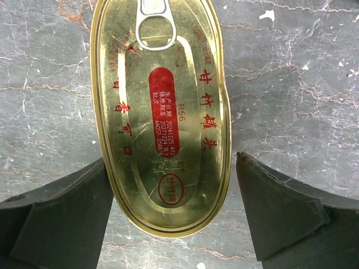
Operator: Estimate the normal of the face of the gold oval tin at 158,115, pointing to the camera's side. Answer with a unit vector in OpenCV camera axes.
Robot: (0.02, 0.15, -0.99)
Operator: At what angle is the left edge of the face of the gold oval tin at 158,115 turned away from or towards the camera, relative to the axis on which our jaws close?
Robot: towards the camera by 1 degree
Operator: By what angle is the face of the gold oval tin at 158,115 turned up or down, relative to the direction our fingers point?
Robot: up by 42 degrees
